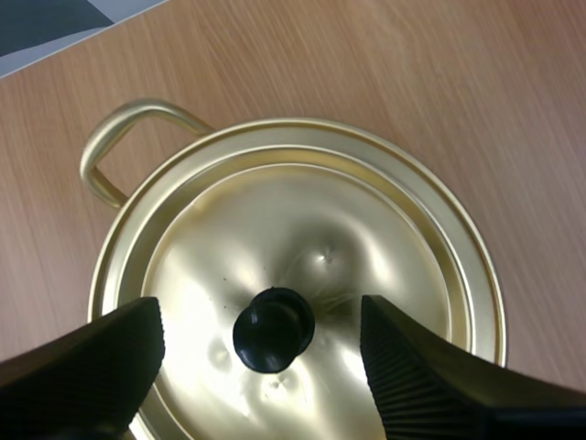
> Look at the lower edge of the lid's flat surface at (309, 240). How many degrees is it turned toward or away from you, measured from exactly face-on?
toward by 1°
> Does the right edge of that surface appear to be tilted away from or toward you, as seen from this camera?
toward
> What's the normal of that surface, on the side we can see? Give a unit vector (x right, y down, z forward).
[-0.19, -0.08, -0.98]
